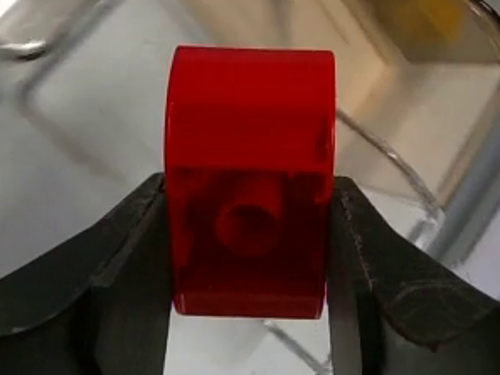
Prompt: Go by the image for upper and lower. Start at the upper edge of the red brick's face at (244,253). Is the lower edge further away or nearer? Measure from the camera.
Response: further away

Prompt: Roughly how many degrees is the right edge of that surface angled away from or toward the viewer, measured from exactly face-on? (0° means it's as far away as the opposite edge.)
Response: toward by 1°

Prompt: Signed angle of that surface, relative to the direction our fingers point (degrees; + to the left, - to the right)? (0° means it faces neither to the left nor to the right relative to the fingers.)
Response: -3

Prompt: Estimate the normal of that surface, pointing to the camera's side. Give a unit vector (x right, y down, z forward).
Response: [-0.01, 0.42, -0.91]

